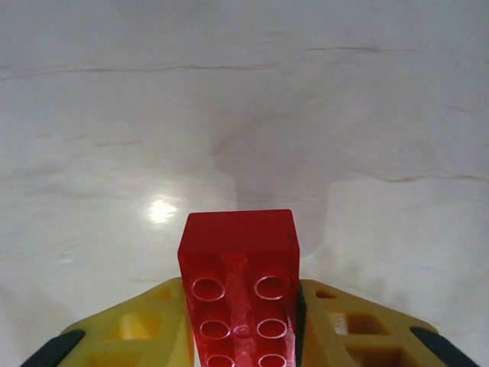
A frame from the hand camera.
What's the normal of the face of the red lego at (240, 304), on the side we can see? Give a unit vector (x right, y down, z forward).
x=-0.01, y=0.38, z=-0.93
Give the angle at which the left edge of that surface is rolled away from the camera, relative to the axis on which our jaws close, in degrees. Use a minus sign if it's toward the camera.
1
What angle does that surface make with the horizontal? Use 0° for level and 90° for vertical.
3 degrees.
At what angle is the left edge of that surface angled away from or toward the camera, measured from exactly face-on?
Away from the camera by 2 degrees.
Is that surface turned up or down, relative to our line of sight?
Down.
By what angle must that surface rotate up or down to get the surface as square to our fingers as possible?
Turn it down by 4 degrees.
